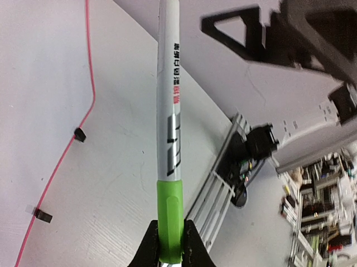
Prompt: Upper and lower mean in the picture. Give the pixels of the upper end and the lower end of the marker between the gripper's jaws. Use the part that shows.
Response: 168,0 and 171,263

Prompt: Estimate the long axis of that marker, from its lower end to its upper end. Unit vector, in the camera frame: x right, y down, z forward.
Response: (-0.01, -1.00, 0.06)

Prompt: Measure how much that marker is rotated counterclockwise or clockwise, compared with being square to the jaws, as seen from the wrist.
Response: 1 degree counterclockwise

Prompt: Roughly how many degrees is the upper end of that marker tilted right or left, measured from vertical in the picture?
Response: 1 degree left

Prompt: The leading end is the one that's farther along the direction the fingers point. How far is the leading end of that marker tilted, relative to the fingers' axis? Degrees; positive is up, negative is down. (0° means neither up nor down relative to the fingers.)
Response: 60

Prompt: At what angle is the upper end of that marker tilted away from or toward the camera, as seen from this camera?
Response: 7 degrees away

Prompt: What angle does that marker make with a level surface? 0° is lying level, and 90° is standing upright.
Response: 22 degrees

